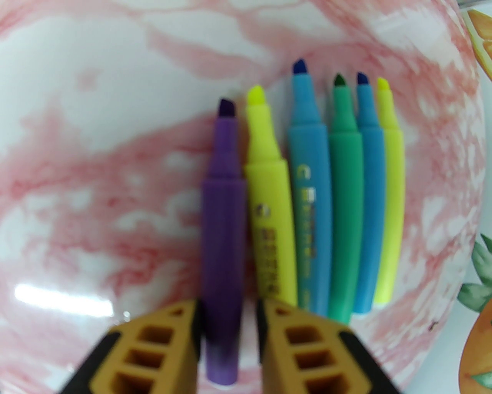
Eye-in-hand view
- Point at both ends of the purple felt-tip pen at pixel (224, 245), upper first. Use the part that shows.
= (228, 99) and (221, 385)
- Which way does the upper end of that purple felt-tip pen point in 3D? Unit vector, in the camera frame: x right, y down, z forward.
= (0.03, -1.00, -0.09)
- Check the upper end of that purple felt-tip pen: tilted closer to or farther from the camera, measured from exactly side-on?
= Closer to the camera.
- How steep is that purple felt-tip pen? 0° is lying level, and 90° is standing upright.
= 4 degrees.
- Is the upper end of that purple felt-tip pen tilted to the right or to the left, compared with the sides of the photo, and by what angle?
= To the right by 1 degree.
